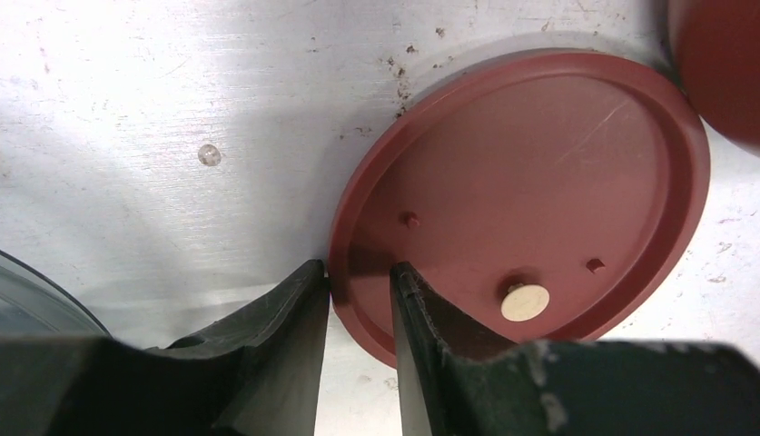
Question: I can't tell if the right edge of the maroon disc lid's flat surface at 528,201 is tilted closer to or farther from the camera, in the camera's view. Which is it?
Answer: Farther

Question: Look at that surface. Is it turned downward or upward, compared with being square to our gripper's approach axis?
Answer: Up

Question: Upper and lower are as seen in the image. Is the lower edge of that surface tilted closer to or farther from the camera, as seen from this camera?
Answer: Farther

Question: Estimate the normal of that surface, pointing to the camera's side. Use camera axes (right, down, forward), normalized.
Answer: [0.19, 0.53, -0.83]

